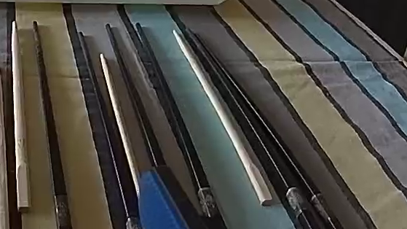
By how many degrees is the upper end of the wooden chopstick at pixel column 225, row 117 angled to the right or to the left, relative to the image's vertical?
left by 29°

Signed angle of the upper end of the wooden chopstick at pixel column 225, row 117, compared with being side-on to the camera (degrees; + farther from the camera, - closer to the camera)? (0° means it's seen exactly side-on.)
47

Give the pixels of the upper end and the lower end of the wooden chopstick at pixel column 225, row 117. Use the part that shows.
column 173, row 30 and column 271, row 205

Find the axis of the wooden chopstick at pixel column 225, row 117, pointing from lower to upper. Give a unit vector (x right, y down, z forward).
x=-0.33, y=-0.61, z=0.72

